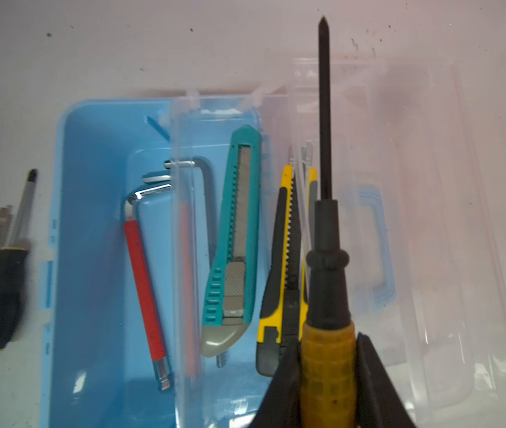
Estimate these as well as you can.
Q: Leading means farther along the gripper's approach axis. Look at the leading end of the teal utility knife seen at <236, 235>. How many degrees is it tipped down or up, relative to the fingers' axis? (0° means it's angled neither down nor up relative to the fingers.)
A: 49° up
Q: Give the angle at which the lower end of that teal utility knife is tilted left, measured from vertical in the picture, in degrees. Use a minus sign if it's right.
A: 6
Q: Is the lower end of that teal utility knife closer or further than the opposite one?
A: closer
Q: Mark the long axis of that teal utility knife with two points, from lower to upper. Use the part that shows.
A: <224, 356> and <247, 125>
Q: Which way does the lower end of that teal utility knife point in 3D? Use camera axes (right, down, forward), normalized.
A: (-0.08, 0.97, -0.23)
